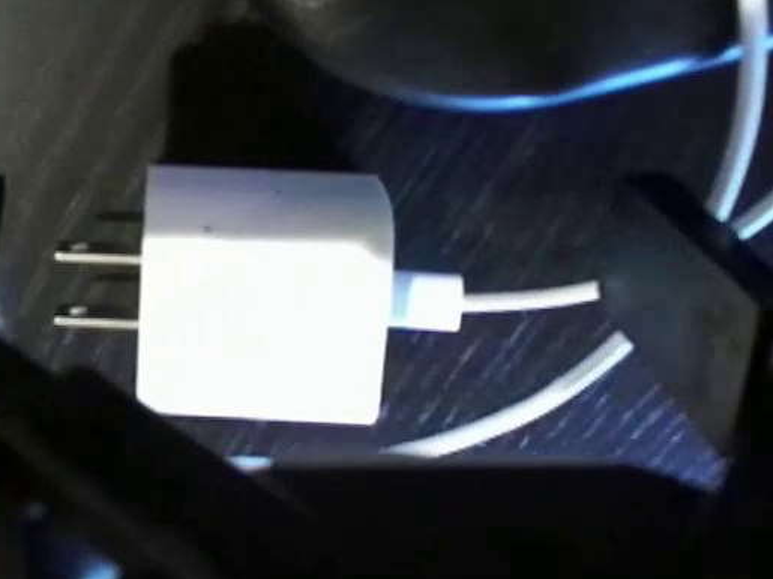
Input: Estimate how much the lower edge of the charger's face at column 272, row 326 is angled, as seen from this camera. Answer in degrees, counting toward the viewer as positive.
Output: -27
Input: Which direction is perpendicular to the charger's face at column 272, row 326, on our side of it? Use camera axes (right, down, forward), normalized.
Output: [0.17, 0.42, -0.89]
